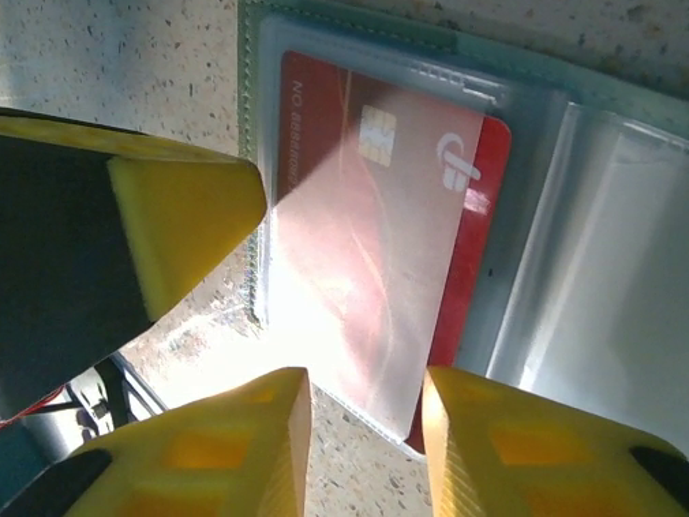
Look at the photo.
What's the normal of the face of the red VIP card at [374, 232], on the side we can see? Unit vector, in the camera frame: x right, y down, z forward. [-0.72, 0.34, -0.60]
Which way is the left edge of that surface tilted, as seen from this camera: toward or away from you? Away
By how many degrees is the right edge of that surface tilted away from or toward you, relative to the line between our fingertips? Toward by 44 deg
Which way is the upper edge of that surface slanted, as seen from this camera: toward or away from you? Toward
